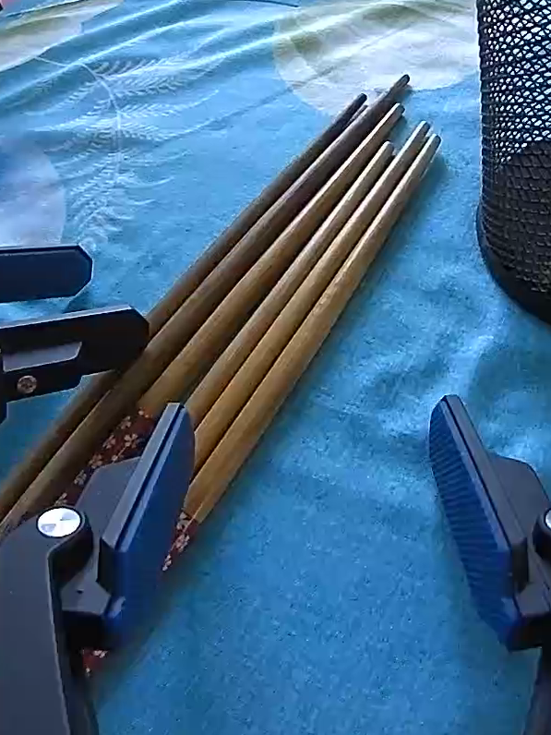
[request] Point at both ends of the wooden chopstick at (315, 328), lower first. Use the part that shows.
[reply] (187, 517) and (439, 137)
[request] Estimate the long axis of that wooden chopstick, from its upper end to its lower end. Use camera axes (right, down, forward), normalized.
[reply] [-0.53, 0.78, -0.33]
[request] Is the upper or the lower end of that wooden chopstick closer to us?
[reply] Lower
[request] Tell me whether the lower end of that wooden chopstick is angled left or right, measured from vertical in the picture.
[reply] Left
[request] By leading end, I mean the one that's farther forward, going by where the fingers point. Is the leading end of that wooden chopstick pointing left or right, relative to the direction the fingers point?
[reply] Right
